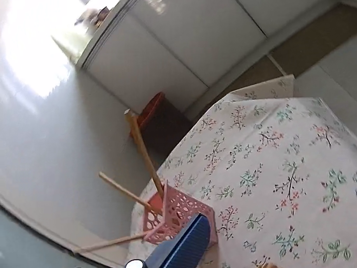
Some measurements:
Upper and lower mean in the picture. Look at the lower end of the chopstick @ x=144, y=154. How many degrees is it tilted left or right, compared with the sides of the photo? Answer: 23° right
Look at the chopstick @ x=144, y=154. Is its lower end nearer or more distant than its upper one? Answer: More distant
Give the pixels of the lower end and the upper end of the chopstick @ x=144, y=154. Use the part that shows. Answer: x=165, y=198 and x=128, y=109
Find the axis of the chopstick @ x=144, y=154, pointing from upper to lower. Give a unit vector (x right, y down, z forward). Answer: x=0.34, y=0.90, z=0.26
